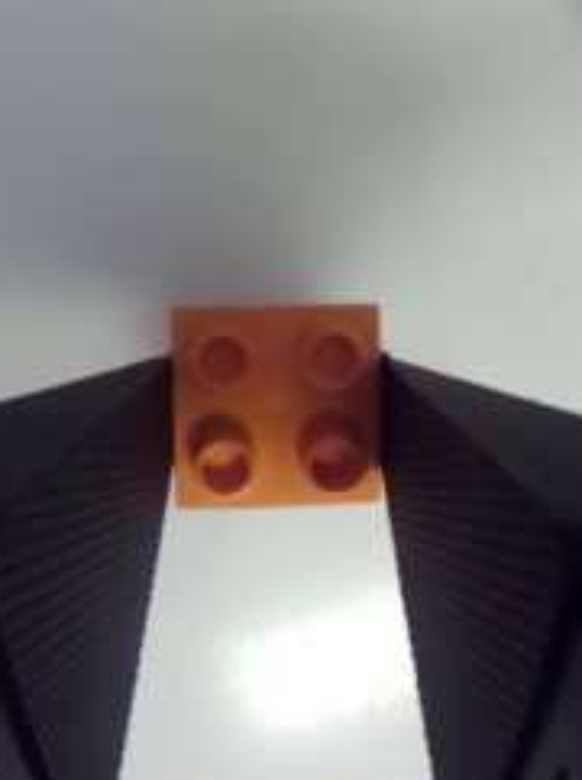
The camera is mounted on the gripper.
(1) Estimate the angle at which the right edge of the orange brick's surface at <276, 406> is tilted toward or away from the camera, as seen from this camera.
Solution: 0°
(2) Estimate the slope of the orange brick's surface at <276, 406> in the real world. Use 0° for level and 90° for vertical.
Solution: 4°
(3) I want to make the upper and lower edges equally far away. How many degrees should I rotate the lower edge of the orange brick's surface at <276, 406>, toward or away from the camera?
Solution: turn it toward the camera by 8°
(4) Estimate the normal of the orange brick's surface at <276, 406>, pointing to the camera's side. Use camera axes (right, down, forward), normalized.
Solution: (0.02, 0.12, -0.99)
